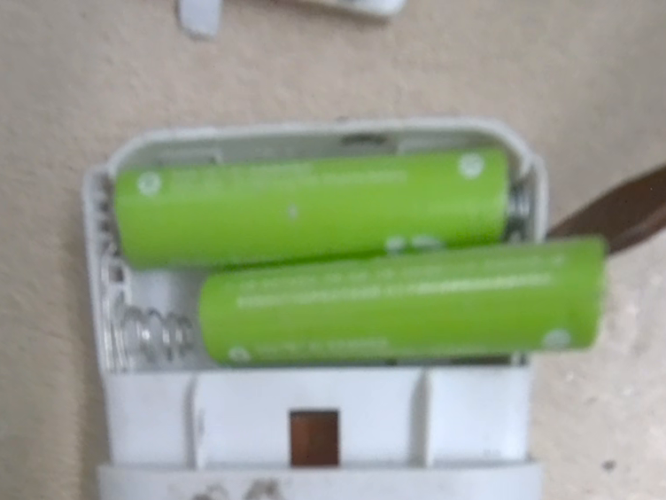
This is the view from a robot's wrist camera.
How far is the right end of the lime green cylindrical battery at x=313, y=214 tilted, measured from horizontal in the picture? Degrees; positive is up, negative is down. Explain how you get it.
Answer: Ends: right x=510, y=200; left x=117, y=228
Result: 4
